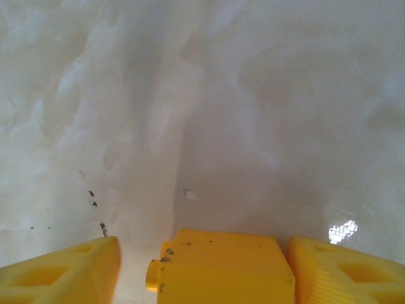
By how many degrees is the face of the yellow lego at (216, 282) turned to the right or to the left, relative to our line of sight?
Left by 3 degrees
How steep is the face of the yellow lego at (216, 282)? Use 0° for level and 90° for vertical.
7 degrees
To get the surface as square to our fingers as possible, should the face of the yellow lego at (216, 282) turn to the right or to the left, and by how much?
Turn it right by 7 degrees
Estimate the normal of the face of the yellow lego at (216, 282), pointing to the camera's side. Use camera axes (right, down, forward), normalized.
x=-0.10, y=-0.10, z=-0.99
